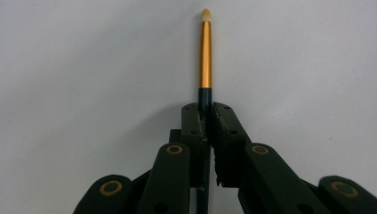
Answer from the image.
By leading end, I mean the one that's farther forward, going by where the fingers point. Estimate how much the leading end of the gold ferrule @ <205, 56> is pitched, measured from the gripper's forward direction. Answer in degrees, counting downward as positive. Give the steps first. Ends: upper <206, 21>; lower <205, 87>
Axis, lower to upper (right, down, forward): (0.02, -1.00, 0.01)
Fingers: (0.00, -0.30, 0.95)
Result: -72
